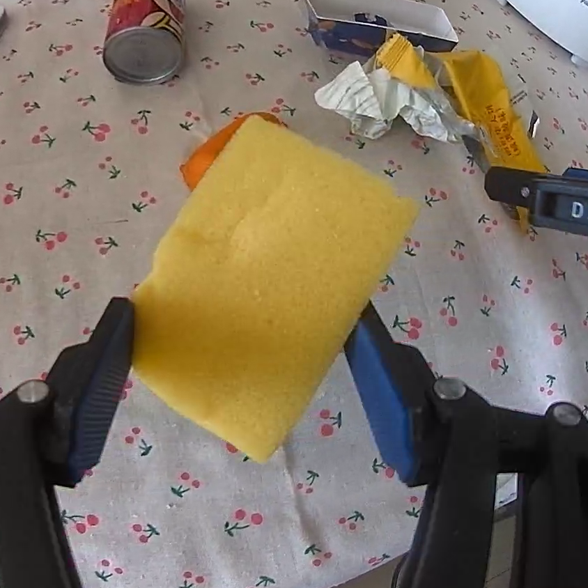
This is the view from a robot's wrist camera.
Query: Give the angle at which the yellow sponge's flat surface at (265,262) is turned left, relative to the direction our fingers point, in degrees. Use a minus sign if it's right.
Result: 10
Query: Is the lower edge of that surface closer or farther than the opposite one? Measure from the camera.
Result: Closer
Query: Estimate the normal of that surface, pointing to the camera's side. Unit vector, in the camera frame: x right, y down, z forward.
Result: [-0.01, -0.14, -0.99]
